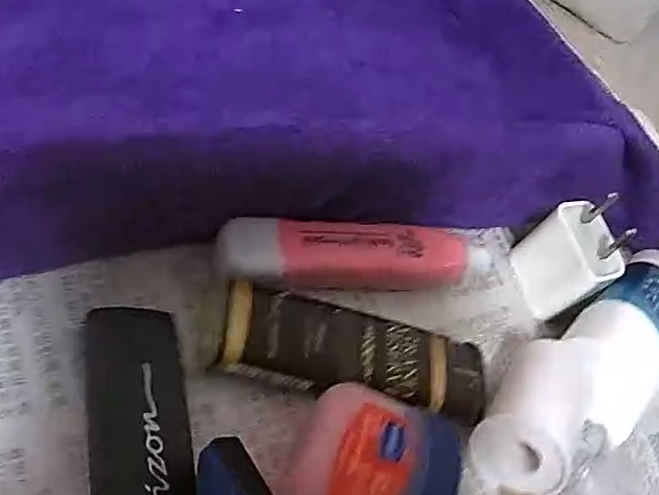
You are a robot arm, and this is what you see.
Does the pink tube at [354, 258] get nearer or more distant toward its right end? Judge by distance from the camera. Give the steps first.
Ends: right [491, 263]; left [215, 253]
Axis, left to right (right, down, forward): [0.85, 0.03, 0.53]
Result: more distant
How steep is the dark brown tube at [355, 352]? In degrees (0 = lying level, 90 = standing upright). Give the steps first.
Ends: right [490, 387]; left [219, 318]
Axis, left to right (right, down, forward): [0.90, 0.25, 0.36]
Up: [0.44, -0.52, -0.73]
Result: 1°
